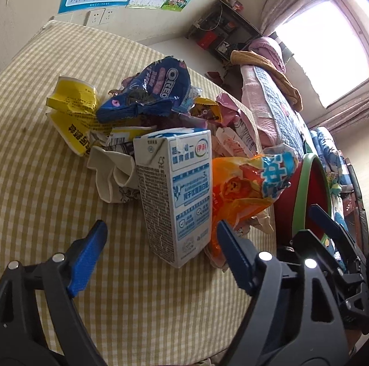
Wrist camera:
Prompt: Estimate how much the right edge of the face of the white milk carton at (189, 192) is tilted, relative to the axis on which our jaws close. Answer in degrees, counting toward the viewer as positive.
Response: -40

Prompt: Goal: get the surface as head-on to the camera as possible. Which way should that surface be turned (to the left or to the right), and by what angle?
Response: turn it 52 degrees to the left

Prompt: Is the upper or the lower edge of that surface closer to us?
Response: the upper edge

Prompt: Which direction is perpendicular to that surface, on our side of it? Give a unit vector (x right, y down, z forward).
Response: [0.74, 0.19, -0.64]

